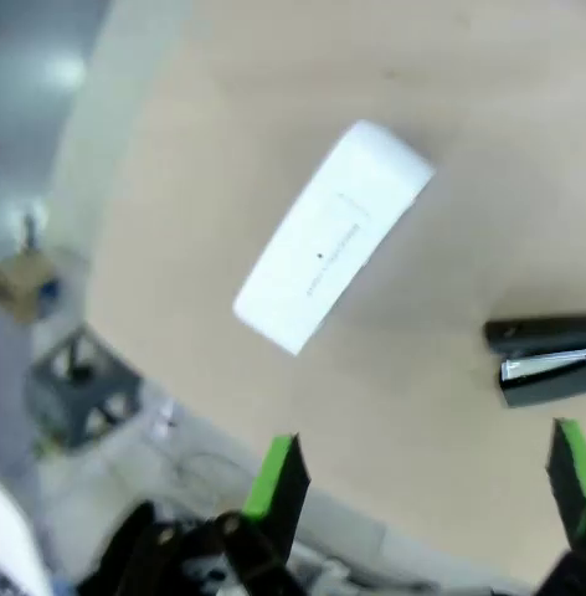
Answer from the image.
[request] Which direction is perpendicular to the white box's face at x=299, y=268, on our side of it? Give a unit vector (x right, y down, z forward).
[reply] [-0.36, 0.33, -0.87]
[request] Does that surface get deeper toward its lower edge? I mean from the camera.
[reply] Yep.
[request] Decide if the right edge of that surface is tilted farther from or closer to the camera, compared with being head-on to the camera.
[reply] Closer.
